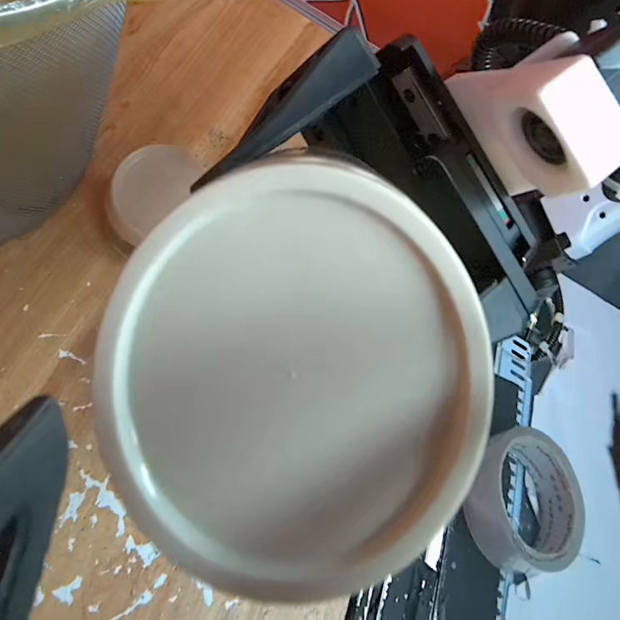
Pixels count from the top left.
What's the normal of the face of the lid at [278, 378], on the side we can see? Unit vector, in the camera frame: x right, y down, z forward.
x=-0.01, y=0.35, z=-0.94
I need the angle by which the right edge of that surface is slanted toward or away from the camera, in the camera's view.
toward the camera by 3 degrees
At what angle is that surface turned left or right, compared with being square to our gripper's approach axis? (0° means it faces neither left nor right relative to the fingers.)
right by 2 degrees
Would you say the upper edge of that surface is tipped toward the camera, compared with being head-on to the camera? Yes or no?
yes
